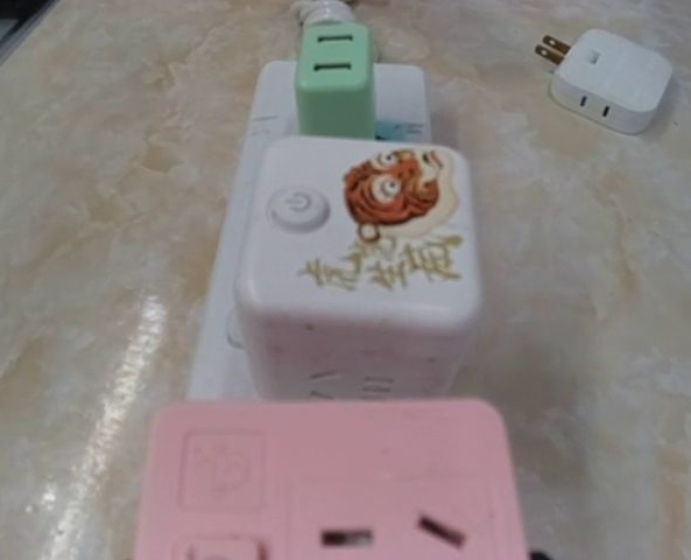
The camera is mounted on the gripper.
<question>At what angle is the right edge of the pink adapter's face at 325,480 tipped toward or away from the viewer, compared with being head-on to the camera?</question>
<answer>3 degrees away</answer>
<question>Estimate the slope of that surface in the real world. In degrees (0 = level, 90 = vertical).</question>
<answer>6 degrees</answer>
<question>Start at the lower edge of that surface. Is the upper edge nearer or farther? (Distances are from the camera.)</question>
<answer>farther</answer>
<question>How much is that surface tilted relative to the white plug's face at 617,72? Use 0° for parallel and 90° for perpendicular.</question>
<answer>8 degrees</answer>
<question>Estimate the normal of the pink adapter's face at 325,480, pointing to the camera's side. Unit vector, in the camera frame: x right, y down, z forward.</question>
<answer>[0.08, -0.62, -0.78]</answer>
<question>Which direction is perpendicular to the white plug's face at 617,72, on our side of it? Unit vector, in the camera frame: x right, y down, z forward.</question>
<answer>[-0.02, -0.55, -0.83]</answer>
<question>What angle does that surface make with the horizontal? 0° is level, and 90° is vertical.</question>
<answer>2 degrees</answer>
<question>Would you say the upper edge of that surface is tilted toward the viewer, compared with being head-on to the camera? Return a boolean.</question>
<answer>false</answer>
